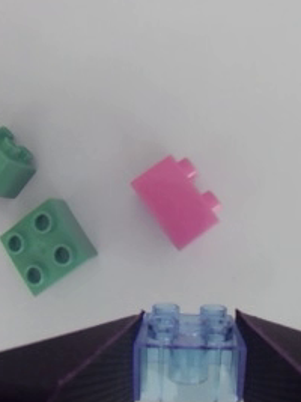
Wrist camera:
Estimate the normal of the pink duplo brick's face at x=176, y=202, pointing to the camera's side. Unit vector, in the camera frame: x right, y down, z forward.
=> (-0.09, -0.07, -0.99)
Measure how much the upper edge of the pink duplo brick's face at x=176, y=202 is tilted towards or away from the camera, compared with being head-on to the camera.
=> away by 4°
